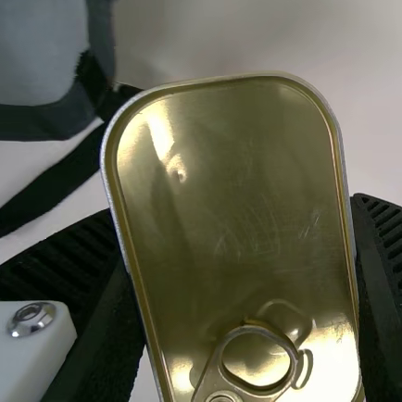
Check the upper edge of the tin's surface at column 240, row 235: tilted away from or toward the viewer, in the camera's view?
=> Toward
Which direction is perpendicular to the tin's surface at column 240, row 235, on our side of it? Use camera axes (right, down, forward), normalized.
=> x=-0.11, y=0.14, z=-0.98
